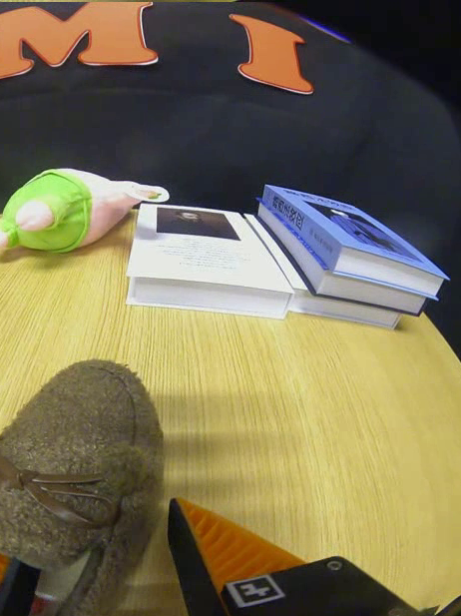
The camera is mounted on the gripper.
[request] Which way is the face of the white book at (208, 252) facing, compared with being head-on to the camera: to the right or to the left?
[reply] to the right
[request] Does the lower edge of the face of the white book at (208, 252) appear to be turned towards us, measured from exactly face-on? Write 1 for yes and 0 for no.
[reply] 1
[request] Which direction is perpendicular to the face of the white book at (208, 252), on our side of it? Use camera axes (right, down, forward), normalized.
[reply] x=0.22, y=-0.78, z=-0.59
